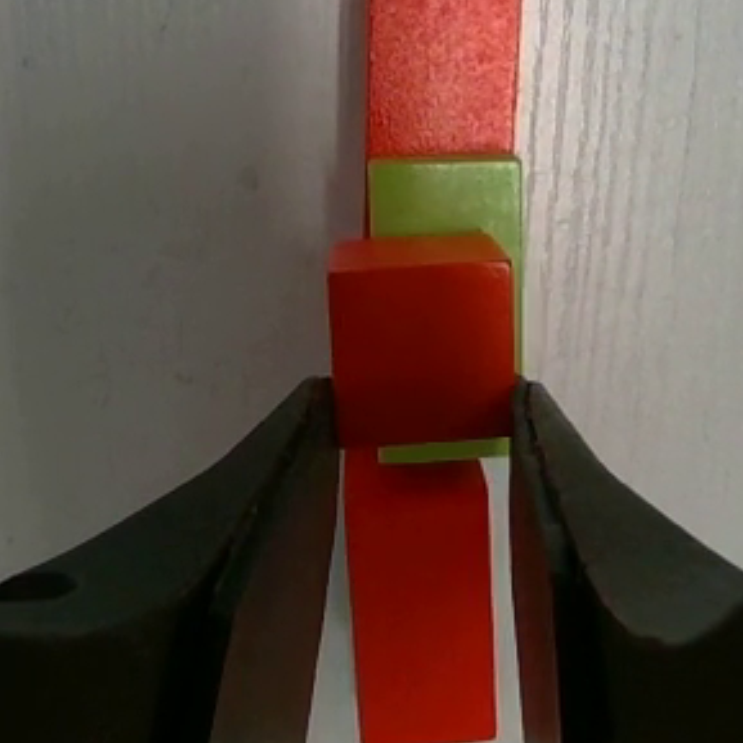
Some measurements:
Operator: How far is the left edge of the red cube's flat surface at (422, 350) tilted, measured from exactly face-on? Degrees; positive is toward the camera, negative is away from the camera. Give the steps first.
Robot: Normal (right, down, forward): [0.01, 0.31, -0.95]
Result: 4
